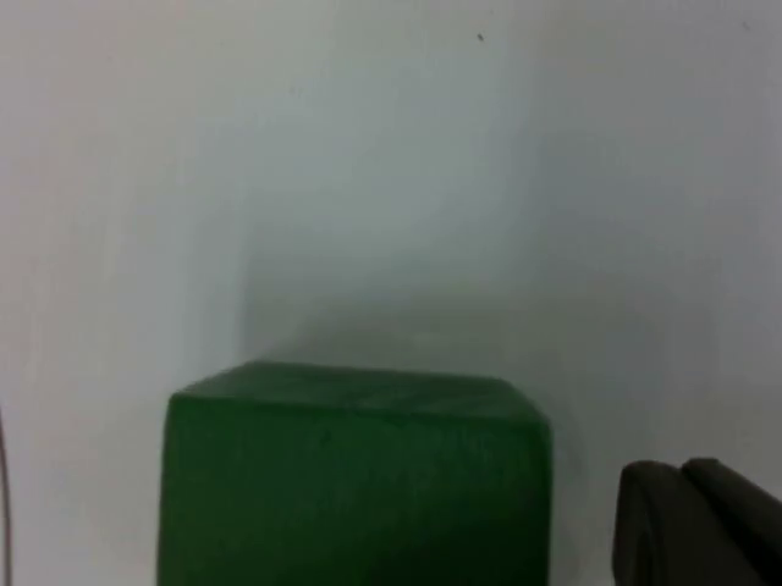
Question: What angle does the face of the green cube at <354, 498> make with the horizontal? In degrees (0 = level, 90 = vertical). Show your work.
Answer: Normal (right, down, forward): [-0.07, -0.11, -0.99]
Up: [-0.05, -0.04, -1.00]
Result: 4°.

